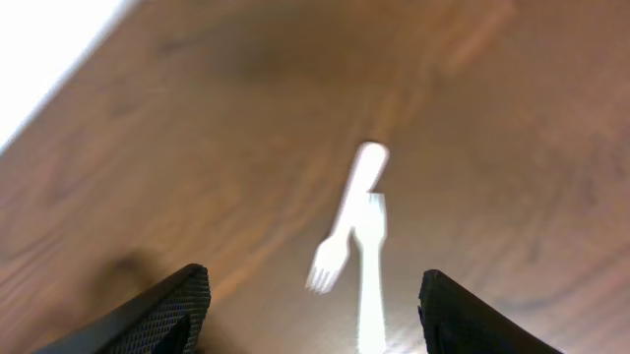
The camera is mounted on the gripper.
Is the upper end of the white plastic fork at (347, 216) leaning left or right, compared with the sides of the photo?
right
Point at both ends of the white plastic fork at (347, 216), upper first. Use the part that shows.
(376, 142) and (316, 292)
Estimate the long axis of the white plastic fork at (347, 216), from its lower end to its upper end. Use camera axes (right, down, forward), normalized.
x=0.37, y=-0.93, z=-0.01
